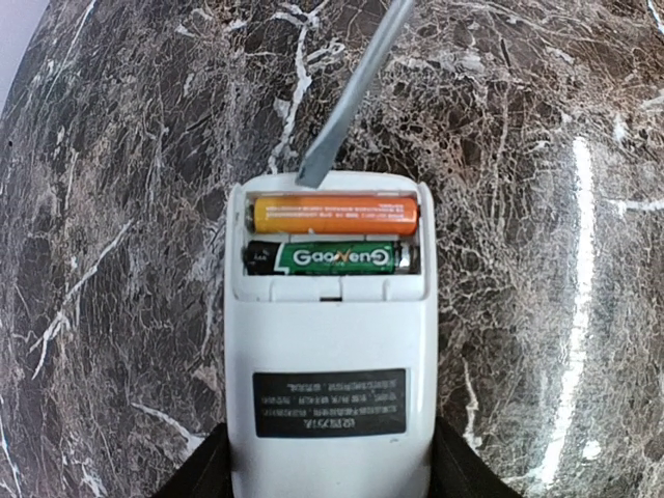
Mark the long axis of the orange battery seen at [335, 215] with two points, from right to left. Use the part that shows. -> [417, 217] and [252, 214]
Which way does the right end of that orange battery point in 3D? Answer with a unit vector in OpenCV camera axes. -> [1.00, 0.02, -0.03]
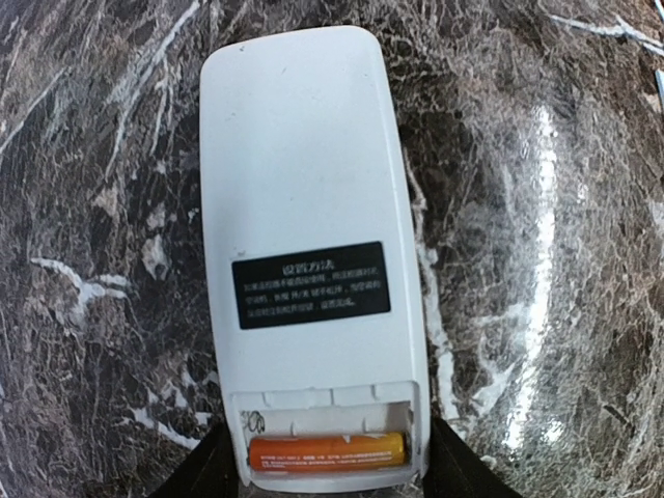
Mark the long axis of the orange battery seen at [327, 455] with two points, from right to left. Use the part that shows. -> [406, 448] and [249, 455]
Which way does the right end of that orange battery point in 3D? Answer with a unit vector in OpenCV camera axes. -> [1.00, -0.09, -0.04]
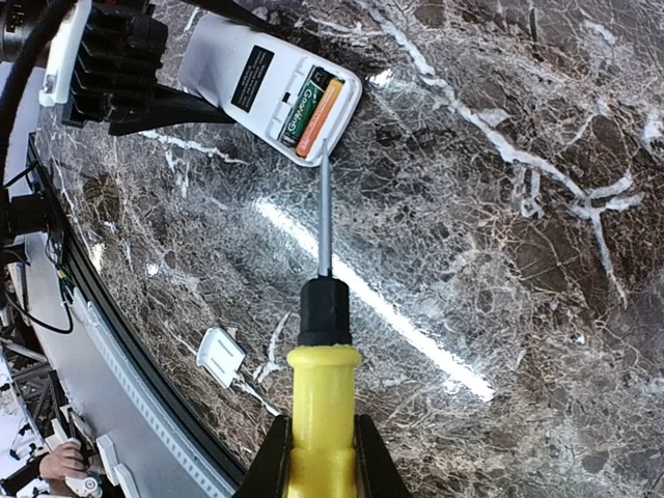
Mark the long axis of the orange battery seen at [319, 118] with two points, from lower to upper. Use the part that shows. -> [299, 156] and [339, 80]
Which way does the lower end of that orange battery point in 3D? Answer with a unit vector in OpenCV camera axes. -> [-0.46, 0.79, 0.41]
